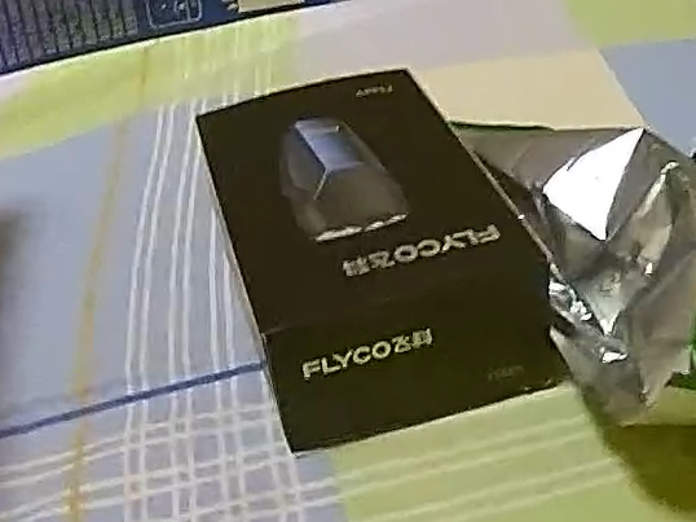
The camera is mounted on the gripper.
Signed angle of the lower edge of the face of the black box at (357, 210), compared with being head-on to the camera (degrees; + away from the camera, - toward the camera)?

-55

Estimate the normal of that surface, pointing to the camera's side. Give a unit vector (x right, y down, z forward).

(-0.11, -0.79, -0.61)

